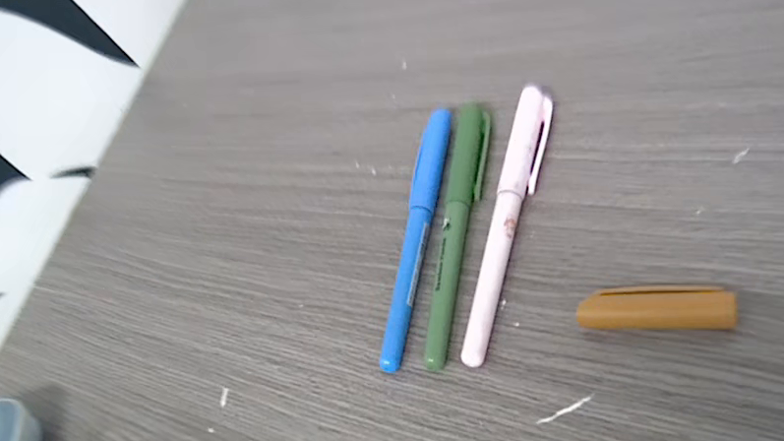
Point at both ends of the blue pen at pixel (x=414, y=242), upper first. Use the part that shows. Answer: (x=441, y=108) and (x=388, y=372)
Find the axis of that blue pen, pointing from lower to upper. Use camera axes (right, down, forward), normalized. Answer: [0.20, -0.86, 0.48]
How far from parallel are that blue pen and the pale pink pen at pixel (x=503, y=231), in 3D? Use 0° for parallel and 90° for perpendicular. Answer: 6 degrees
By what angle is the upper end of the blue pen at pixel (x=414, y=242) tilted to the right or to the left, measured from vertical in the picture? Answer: to the right by 11 degrees
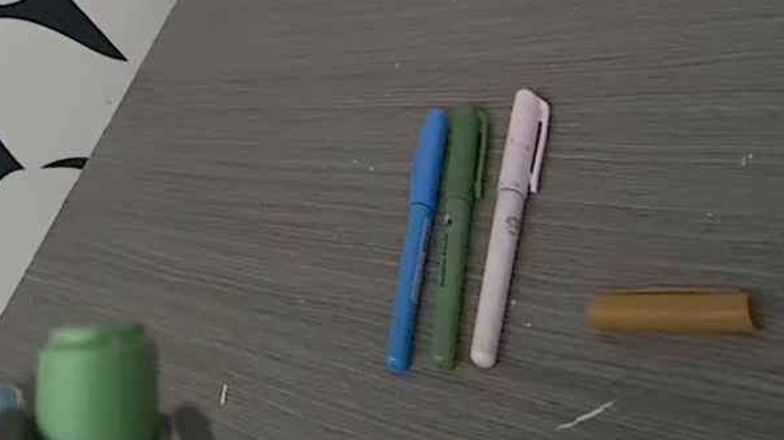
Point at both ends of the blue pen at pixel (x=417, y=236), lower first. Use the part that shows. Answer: (x=395, y=372) and (x=438, y=108)
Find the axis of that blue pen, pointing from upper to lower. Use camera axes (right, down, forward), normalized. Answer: [-0.20, 0.86, -0.47]
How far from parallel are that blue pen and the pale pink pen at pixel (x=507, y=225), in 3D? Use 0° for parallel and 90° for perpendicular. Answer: 5 degrees
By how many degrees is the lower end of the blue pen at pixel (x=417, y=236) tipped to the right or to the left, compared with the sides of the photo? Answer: to the left by 9 degrees
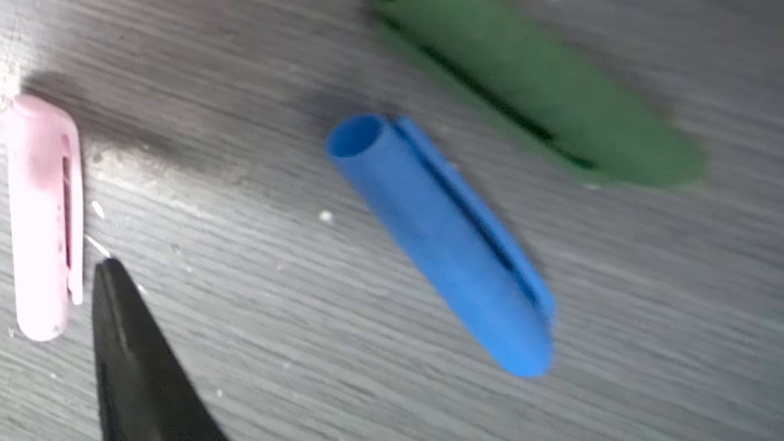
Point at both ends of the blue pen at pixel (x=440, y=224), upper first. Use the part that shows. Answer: (x=351, y=117) and (x=559, y=367)
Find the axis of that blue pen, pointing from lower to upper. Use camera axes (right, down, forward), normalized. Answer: [-0.46, -0.61, -0.65]
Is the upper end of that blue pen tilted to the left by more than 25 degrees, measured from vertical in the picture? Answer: yep
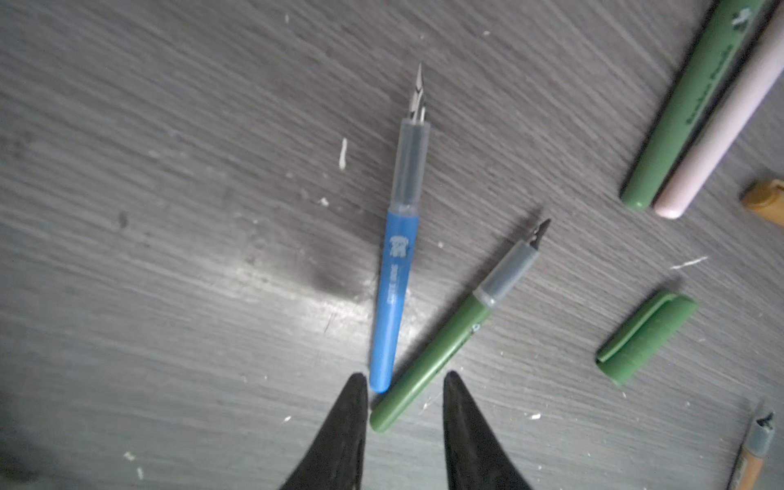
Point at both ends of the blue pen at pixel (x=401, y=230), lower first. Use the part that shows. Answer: (x=379, y=392) and (x=424, y=64)
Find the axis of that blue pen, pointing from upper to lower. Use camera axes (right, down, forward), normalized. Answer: [-0.13, 0.94, 0.33]
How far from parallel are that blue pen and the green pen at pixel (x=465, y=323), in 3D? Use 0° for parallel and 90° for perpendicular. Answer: 31 degrees
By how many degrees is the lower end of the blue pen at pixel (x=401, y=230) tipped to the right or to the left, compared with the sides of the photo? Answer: to the left by 8 degrees
